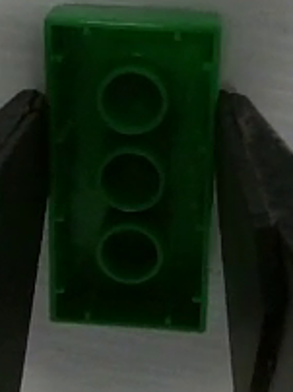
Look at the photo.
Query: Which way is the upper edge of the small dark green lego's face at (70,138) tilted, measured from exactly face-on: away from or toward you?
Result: toward
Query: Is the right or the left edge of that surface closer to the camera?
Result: right
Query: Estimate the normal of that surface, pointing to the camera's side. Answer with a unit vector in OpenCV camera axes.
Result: [-0.13, 0.43, -0.90]
